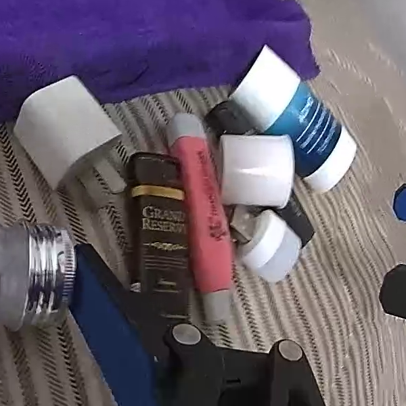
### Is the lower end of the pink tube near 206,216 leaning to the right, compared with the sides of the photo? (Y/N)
Y

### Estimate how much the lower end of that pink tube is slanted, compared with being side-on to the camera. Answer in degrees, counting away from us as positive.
-20

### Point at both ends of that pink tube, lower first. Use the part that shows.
216,322 and 183,112

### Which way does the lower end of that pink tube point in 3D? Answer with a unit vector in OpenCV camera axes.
(0.20, 0.91, -0.36)

